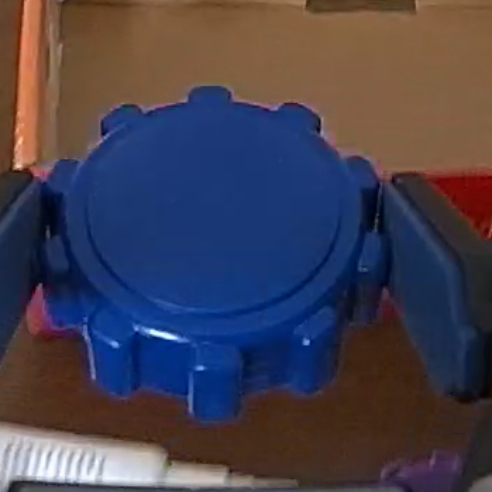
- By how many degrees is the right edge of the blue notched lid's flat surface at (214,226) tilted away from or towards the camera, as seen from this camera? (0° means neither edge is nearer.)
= Towards the camera by 1°.
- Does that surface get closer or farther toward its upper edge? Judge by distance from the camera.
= Farther.
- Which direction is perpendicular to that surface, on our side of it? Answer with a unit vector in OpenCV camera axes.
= x=0.00, y=-0.60, z=-0.80
